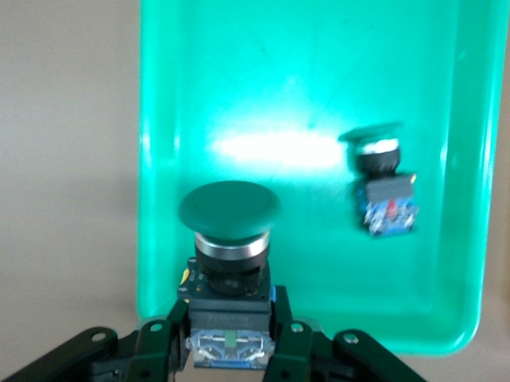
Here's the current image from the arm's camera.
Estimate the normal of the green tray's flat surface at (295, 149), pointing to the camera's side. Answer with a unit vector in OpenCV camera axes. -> [-0.05, 0.07, -1.00]
